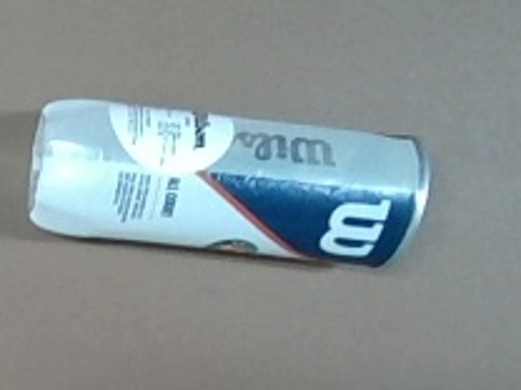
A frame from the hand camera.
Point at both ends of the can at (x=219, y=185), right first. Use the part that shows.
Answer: (x=424, y=210) and (x=31, y=163)
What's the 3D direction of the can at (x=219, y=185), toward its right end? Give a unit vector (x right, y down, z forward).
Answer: x=0.94, y=0.15, z=0.30
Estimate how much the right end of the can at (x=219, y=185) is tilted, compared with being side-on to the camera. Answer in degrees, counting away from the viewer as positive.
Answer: 16
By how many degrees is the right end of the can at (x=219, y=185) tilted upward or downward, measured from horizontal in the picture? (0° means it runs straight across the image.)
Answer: Down by 7 degrees.
